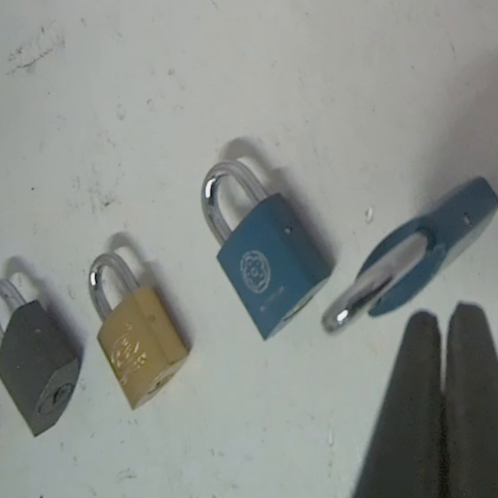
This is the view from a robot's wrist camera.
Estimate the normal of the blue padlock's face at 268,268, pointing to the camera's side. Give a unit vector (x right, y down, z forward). (-0.67, 0.28, -0.69)
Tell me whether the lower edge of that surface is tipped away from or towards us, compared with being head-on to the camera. away
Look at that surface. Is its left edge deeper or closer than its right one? deeper
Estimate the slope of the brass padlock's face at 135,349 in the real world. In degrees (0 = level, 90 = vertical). 9°
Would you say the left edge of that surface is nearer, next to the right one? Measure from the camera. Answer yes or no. no
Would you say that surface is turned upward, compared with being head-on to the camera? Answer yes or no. no
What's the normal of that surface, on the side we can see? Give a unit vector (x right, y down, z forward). (-0.63, 0.24, -0.74)
